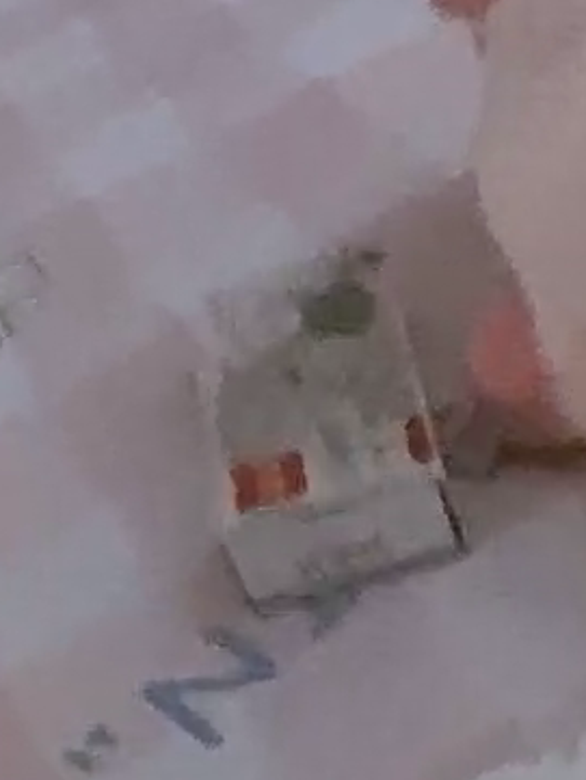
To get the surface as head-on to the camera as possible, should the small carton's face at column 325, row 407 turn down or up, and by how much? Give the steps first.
Normal (right, down, forward): (-0.26, -0.73, -0.63)
Result: turn it down by 48 degrees

